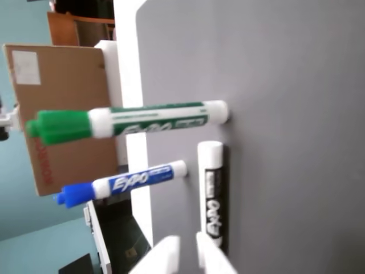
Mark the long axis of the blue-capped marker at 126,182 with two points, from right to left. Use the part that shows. 186,167 and 54,200
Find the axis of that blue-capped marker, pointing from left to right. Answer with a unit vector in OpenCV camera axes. x=0.86, y=-0.13, z=0.49
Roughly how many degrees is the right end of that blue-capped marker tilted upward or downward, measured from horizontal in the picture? 14 degrees upward
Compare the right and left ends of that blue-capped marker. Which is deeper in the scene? the right end
